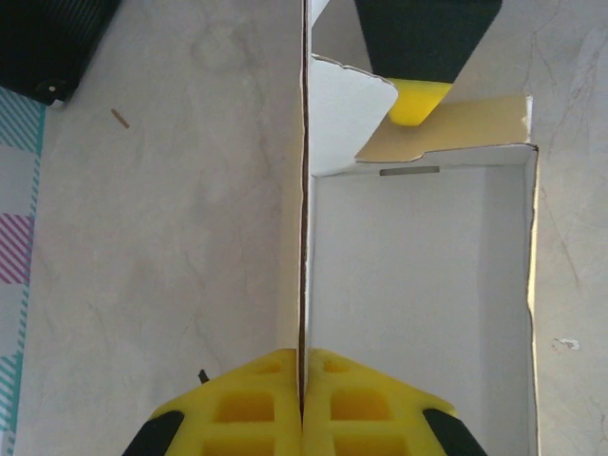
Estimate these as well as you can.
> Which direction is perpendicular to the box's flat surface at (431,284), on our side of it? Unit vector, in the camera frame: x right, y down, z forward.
x=-0.38, y=-0.12, z=-0.92
